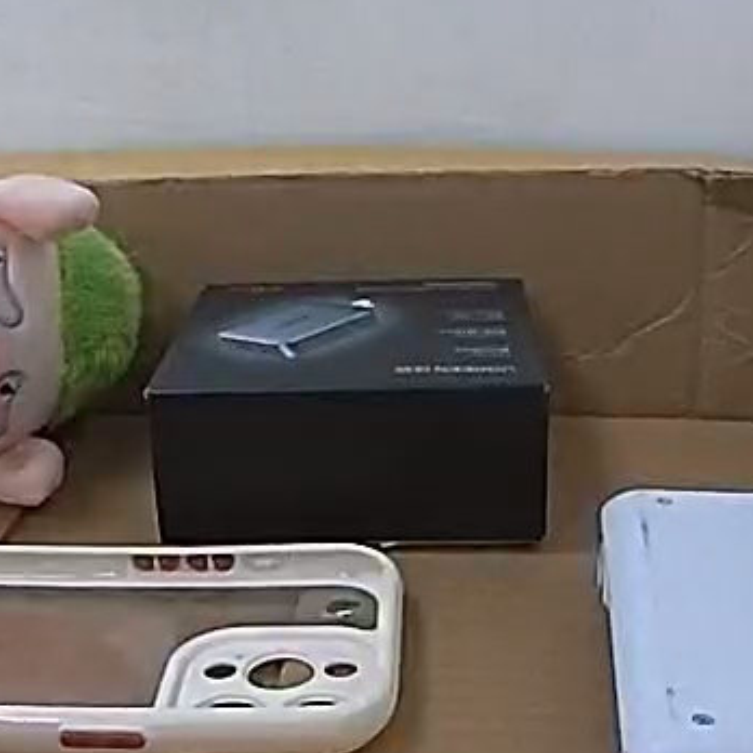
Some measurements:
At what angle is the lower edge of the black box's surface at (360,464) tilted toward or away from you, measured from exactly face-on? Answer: away by 24°
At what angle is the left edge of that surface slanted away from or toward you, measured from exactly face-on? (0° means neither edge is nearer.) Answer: toward by 2°
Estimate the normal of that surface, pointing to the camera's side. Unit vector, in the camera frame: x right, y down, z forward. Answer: [0.05, 0.35, -0.93]
